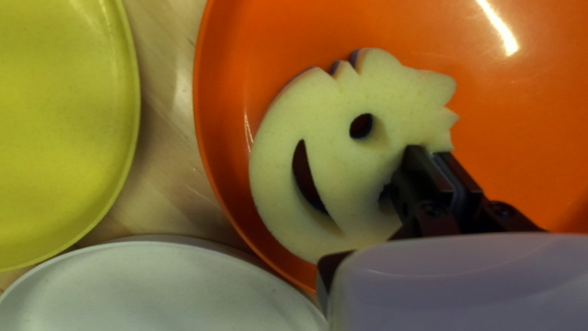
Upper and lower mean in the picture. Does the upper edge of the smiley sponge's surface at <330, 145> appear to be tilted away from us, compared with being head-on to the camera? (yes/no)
no

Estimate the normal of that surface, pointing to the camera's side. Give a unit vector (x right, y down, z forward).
x=-0.03, y=0.30, z=-0.95

